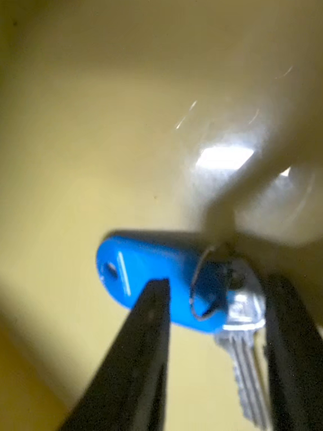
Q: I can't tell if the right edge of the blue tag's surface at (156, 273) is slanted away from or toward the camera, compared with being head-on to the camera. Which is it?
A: Toward
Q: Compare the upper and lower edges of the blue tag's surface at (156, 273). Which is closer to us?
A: Upper
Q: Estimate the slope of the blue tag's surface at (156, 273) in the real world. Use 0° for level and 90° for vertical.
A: 6 degrees
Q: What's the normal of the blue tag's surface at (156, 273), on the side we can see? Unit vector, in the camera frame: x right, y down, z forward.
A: (-0.57, 0.38, -0.72)
